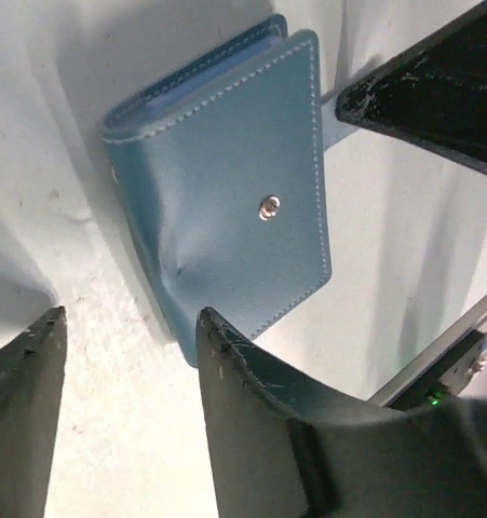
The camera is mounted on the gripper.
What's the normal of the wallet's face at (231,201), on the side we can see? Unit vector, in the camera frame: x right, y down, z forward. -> [0.66, 0.42, -0.63]
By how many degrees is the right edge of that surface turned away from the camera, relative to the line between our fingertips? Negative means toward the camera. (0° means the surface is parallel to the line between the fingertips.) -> 30
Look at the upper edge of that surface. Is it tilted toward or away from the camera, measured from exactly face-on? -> Toward the camera.
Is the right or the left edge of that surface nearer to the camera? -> The left edge.
